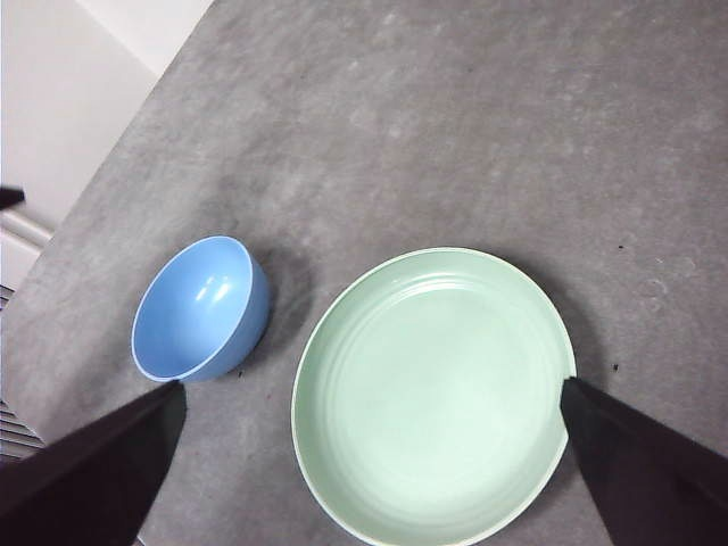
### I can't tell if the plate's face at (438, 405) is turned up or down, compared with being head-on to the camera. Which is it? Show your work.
Normal (right, down, forward): x=-0.46, y=-0.42, z=-0.78
Result: up

